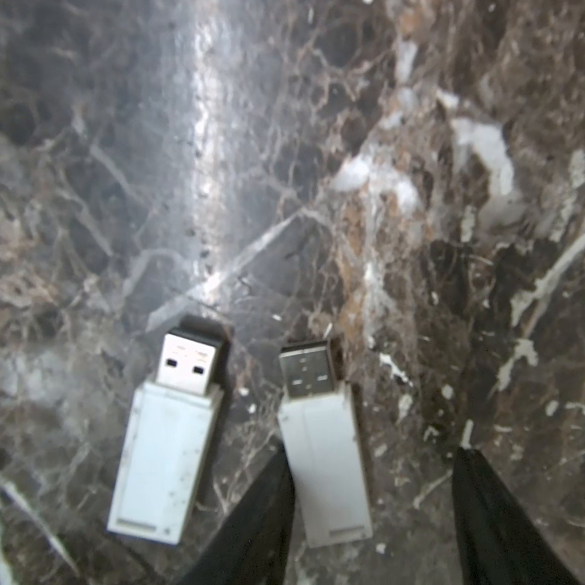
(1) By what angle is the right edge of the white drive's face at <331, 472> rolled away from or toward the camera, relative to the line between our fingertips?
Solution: Away from the camera by 5 deg
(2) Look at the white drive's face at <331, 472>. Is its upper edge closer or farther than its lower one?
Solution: Closer
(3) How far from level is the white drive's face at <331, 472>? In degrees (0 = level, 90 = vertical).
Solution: 2 deg
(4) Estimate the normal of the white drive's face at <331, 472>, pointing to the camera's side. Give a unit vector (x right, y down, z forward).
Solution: (-0.14, 0.36, -0.92)
